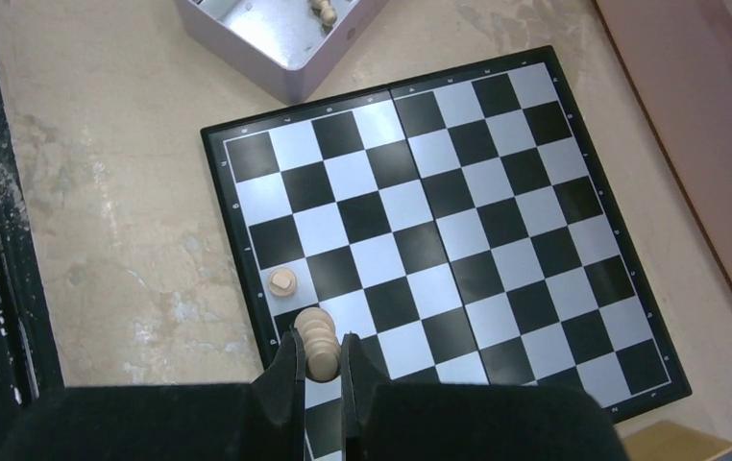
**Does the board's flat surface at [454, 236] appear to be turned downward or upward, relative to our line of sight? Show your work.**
Normal (right, down, forward): [0.16, -0.18, -0.97]
Result: up

